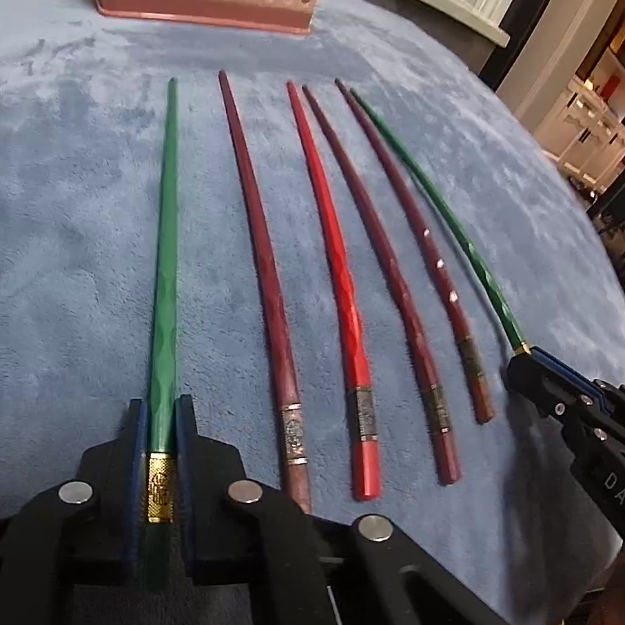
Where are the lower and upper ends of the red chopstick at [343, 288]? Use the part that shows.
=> [367, 499] and [287, 81]
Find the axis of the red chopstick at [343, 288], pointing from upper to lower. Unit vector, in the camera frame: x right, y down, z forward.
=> x=0.12, y=0.87, z=-0.47
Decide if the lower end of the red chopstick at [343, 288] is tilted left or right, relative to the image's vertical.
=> right
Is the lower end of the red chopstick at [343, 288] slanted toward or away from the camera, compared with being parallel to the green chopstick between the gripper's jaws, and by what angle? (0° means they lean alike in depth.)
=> away from the camera by 1 degree
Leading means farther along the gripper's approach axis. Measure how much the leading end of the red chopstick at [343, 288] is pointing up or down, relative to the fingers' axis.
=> up by 44 degrees
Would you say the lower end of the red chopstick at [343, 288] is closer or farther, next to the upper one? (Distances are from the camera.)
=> closer
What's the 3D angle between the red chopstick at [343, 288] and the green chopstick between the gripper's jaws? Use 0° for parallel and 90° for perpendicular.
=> 3 degrees
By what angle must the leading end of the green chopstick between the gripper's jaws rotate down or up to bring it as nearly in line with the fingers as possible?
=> turn it down by 42 degrees
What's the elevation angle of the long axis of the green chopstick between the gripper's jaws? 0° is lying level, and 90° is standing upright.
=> 3 degrees
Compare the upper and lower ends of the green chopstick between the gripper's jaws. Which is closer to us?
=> the lower end
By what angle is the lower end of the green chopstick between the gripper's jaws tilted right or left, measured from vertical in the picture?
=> left by 2 degrees
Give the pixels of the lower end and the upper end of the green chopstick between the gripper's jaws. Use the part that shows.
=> [155, 589] and [172, 78]
